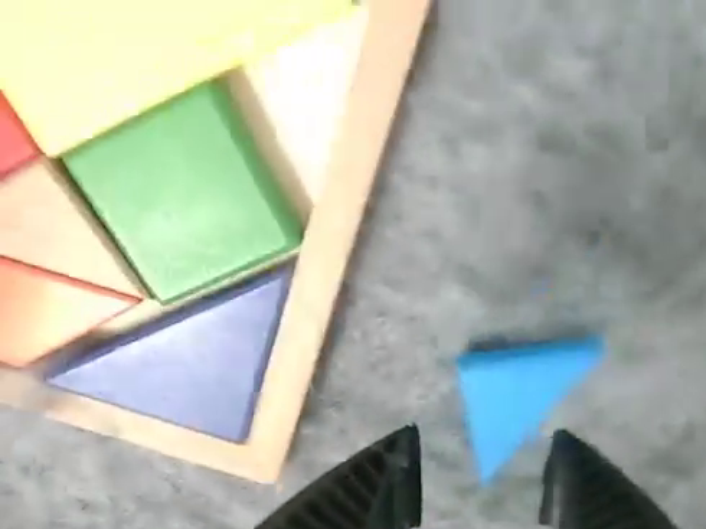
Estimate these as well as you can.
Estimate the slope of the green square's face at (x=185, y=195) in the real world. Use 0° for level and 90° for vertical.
1°
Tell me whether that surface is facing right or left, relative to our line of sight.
left
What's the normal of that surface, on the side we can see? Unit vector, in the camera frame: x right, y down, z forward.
(-0.16, 0.29, -0.94)
